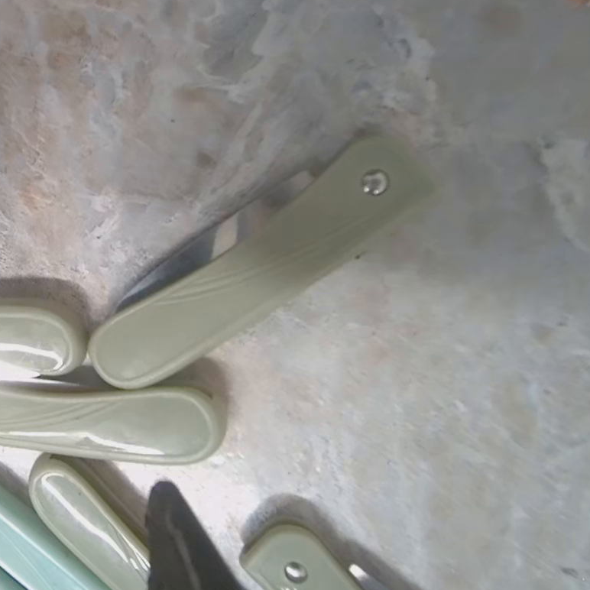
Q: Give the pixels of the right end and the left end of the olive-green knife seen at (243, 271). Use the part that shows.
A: (417, 157) and (95, 370)
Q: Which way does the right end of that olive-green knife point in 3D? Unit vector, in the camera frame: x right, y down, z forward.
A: [0.83, -0.54, -0.10]
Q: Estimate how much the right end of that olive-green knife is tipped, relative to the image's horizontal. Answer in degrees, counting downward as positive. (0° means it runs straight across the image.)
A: -34
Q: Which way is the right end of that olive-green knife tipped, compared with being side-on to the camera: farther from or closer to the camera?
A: closer
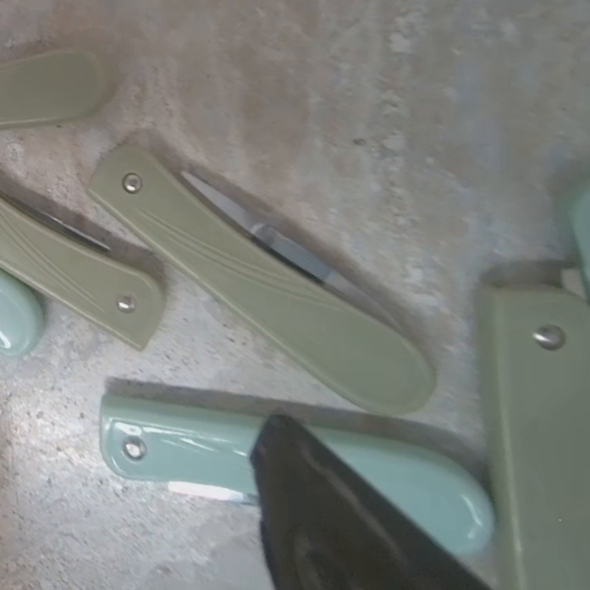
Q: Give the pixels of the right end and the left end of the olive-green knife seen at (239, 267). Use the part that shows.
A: (419, 410) and (103, 159)
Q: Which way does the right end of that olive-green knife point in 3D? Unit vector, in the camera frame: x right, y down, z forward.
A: [0.77, 0.59, 0.24]
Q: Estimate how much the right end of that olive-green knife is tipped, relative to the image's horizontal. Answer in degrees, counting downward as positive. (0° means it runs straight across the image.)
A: 39
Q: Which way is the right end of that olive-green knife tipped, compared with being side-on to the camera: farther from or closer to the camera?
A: farther
